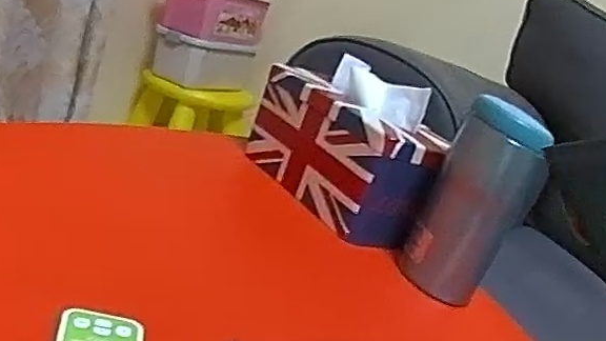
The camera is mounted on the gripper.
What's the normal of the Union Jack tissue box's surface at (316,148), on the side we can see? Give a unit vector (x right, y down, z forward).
[-0.77, -0.09, -0.63]
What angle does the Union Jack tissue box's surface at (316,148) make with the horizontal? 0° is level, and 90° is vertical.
89 deg.
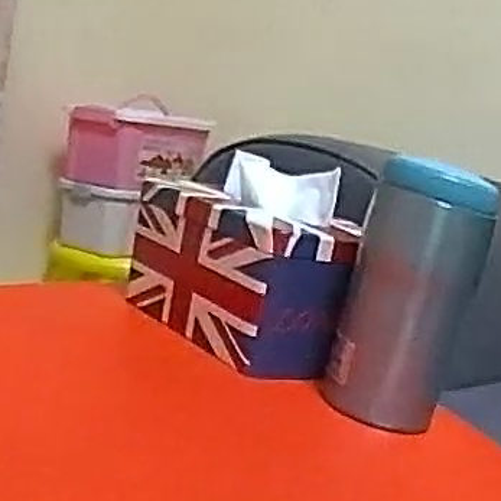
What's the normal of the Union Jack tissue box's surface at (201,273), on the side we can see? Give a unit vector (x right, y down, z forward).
[-0.82, -0.06, -0.57]
